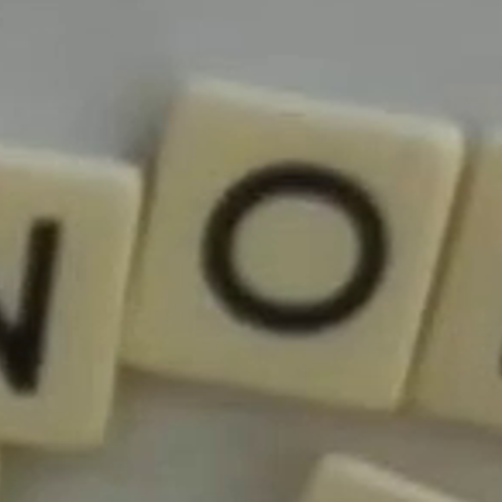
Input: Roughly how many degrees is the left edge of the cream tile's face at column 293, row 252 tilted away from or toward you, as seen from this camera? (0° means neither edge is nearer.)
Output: 7 deg toward
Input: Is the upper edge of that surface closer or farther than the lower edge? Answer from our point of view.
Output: closer
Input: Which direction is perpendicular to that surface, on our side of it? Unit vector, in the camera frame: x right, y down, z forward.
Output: x=0.11, y=0.19, z=-0.98
